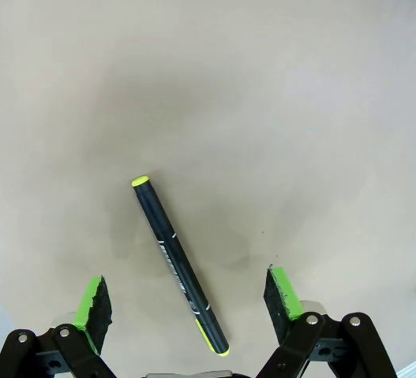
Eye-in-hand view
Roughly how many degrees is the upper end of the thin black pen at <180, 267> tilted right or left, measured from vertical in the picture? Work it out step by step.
Ends: upper <139, 177>; lower <224, 355>
Result: 25° left
